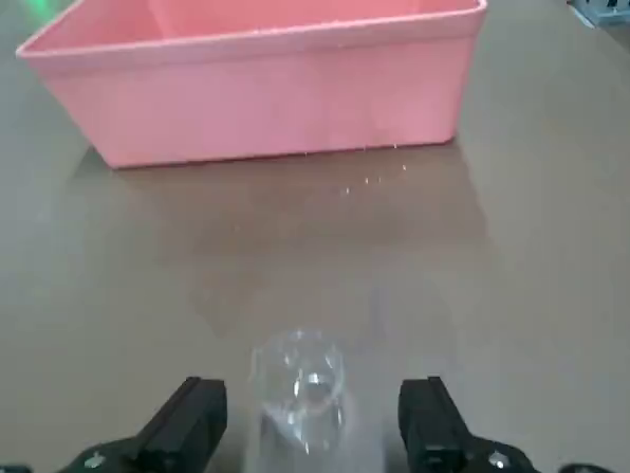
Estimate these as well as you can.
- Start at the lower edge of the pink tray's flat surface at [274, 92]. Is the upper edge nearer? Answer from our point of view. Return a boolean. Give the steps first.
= Normal (right, down, forward): [-0.03, 0.78, -0.62]
Result: True
